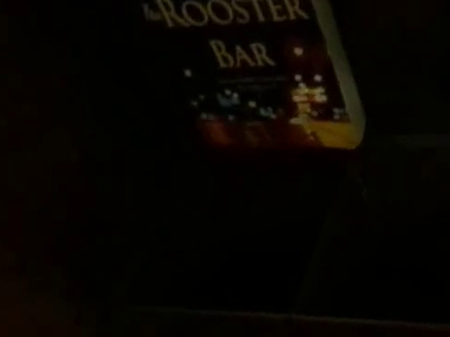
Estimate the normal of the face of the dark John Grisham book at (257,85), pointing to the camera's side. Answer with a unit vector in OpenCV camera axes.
[-0.36, 0.69, -0.63]
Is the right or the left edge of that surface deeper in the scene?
Left
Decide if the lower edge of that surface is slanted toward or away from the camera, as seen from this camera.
Away
